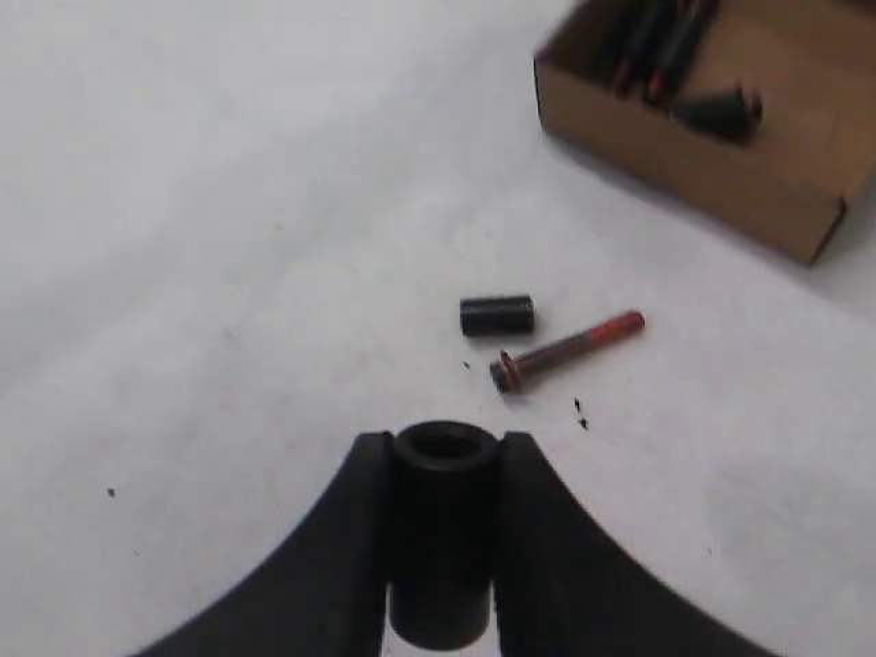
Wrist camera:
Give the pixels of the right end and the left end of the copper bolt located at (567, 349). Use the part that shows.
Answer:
(644, 319) and (493, 379)
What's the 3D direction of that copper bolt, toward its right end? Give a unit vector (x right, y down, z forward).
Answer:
(0.93, -0.37, 0.04)
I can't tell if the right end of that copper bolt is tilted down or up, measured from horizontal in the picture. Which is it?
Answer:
Up
